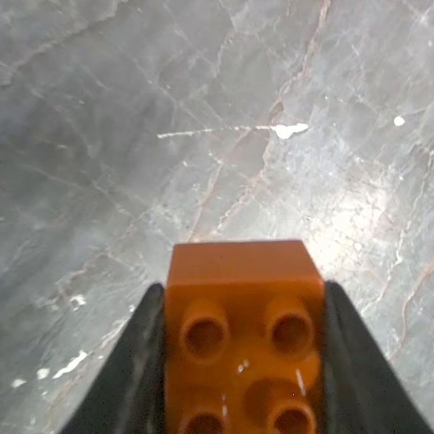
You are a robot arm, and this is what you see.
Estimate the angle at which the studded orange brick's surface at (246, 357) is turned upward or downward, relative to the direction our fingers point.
Up by 36°.
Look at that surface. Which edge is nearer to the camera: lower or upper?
Upper.
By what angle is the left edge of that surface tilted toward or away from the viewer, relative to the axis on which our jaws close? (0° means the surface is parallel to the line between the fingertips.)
Toward by 3°.
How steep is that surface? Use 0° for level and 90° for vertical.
8°.
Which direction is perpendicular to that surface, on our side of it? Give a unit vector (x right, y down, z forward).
x=0.00, y=0.18, z=-0.98
